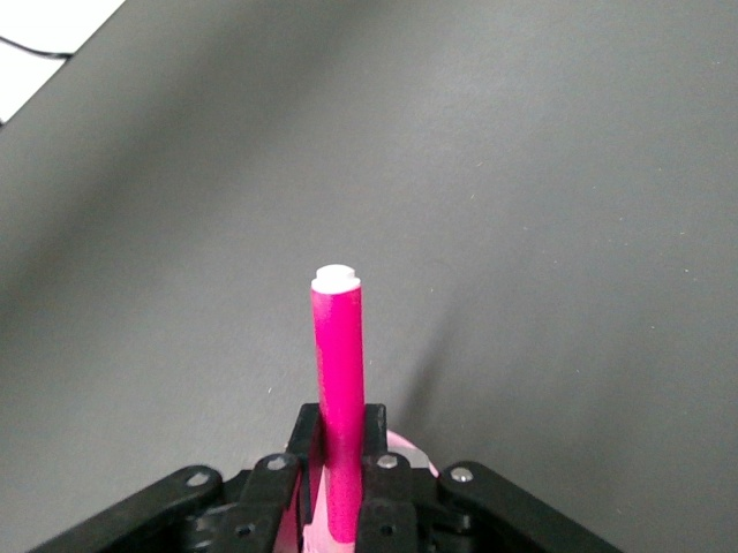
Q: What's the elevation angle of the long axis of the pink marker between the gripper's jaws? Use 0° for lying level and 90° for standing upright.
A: 37 degrees
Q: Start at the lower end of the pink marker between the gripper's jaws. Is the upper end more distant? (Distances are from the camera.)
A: no
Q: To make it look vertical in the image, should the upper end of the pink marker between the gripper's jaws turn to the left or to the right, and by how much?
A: turn it 2 degrees right
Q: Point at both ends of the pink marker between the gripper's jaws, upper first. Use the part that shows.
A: (337, 265) and (344, 542)
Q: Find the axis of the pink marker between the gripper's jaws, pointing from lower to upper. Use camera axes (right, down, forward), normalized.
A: (0.00, -0.95, -0.31)
